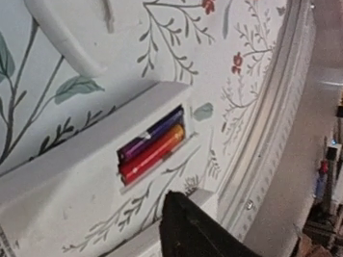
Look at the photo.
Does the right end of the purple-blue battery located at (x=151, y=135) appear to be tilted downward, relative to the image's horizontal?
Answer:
Nope.
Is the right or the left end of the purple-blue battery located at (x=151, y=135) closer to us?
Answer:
The left end.
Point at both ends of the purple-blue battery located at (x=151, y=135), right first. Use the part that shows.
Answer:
(x=184, y=110) and (x=118, y=159)
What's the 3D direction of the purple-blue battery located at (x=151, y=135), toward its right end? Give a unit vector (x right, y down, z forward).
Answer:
x=0.60, y=-0.47, z=0.65
